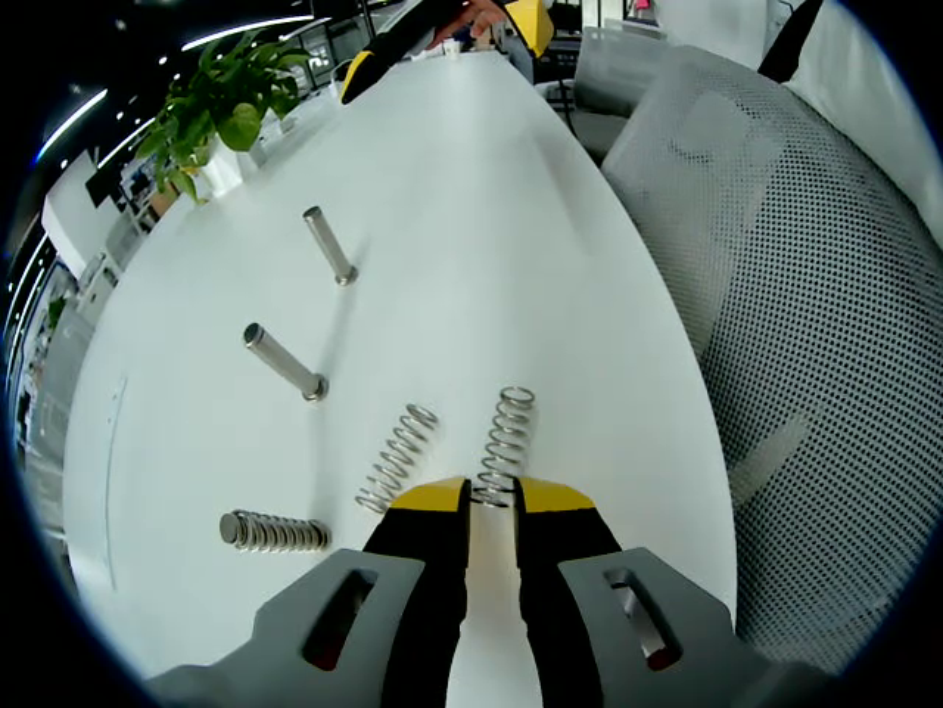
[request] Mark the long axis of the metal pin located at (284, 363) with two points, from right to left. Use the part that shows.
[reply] (324, 397) and (246, 328)
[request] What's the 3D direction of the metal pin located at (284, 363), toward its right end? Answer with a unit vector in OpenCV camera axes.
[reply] x=0.10, y=0.48, z=0.87
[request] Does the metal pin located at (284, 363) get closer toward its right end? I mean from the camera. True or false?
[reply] False
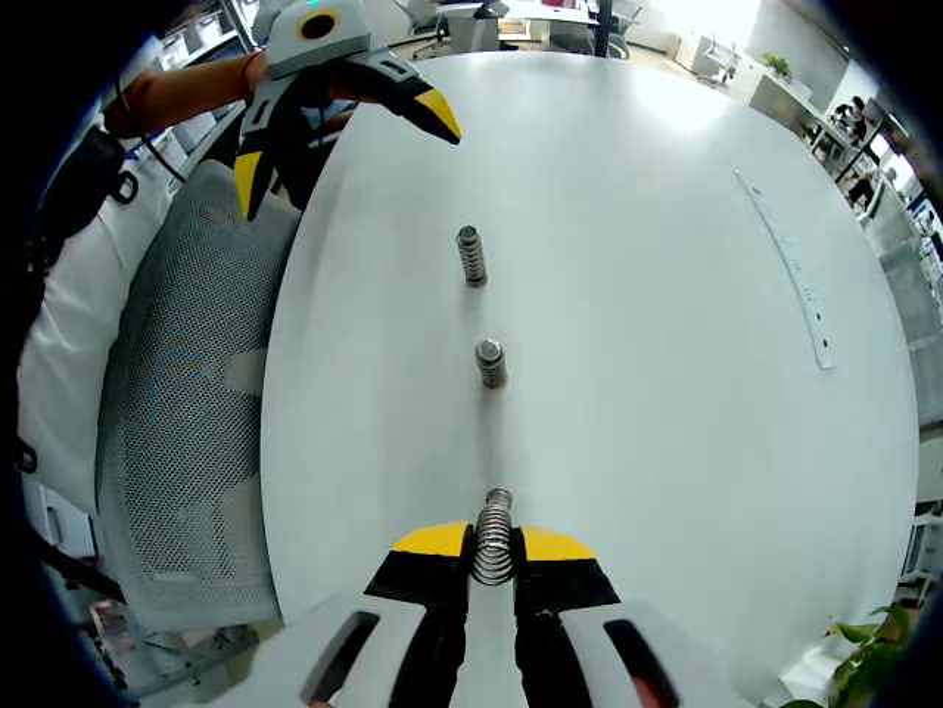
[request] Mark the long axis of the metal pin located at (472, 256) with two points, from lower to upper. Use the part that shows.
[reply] (479, 286) and (465, 226)
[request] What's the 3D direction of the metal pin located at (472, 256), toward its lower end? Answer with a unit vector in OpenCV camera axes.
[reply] x=0.13, y=0.28, z=0.95
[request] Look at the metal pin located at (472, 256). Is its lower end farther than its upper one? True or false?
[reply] True
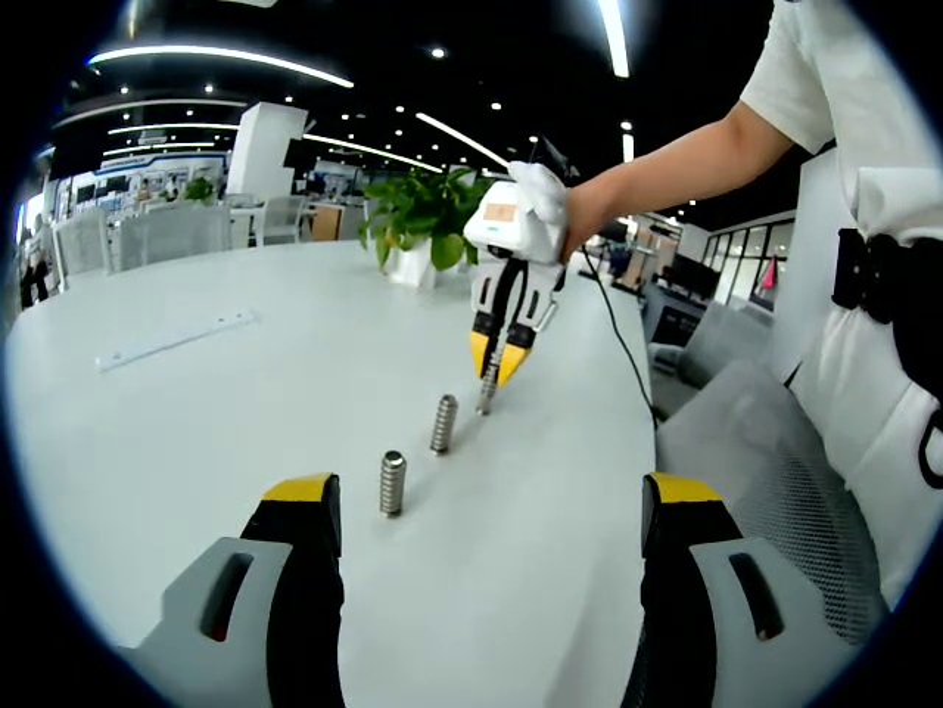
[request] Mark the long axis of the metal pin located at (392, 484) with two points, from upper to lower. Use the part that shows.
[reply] (395, 451) and (390, 517)
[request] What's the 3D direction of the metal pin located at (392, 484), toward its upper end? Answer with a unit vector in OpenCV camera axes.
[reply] x=0.22, y=-0.89, z=-0.41
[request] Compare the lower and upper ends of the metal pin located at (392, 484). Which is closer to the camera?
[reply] Upper
